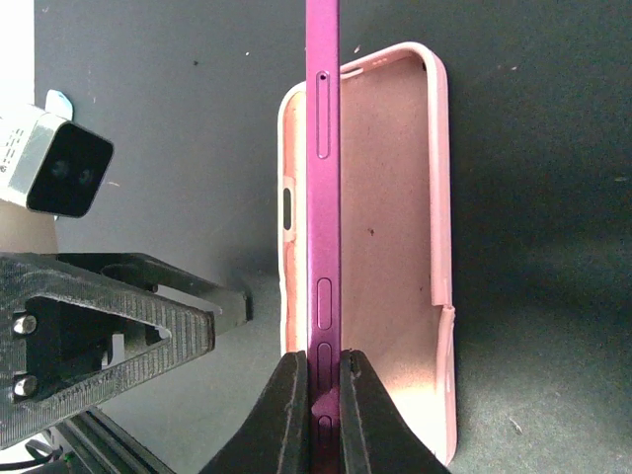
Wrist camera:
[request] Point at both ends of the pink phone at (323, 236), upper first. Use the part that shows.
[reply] (321, 0) and (324, 472)
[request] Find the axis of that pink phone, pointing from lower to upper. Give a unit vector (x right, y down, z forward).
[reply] (0.00, -1.00, 0.02)
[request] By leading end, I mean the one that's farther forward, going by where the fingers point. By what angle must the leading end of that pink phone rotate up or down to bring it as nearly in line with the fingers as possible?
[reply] Turn it down by 63 degrees.
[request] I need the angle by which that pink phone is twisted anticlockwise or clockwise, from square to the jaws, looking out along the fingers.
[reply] 0 degrees.
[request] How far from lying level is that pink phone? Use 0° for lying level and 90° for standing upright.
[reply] 0 degrees.
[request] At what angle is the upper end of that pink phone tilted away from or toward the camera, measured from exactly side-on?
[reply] Away by 2 degrees.
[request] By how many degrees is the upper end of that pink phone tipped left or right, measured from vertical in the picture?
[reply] 0 degrees.
